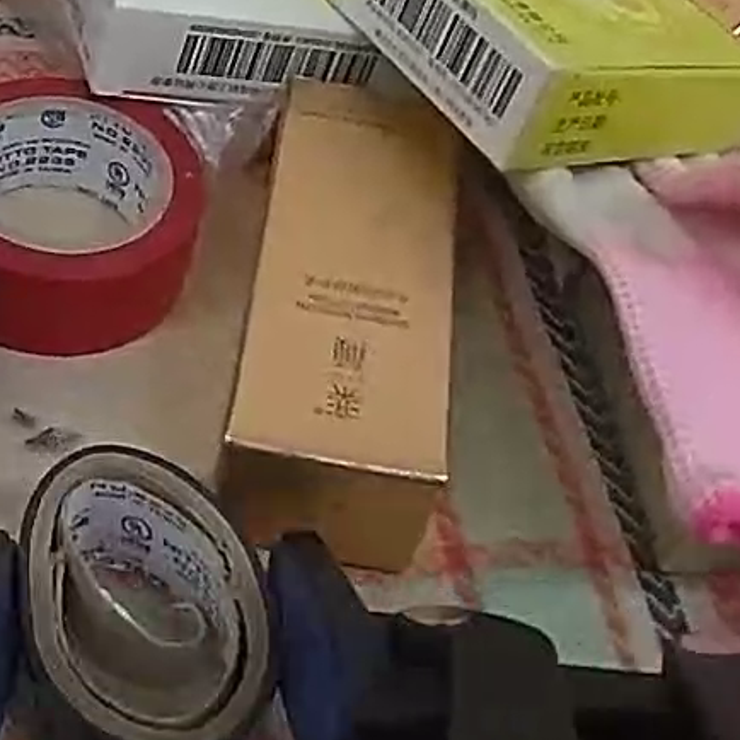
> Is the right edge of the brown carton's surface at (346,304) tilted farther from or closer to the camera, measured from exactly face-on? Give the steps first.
Normal (right, down, forward): (0.22, -0.63, -0.75)
Result: farther
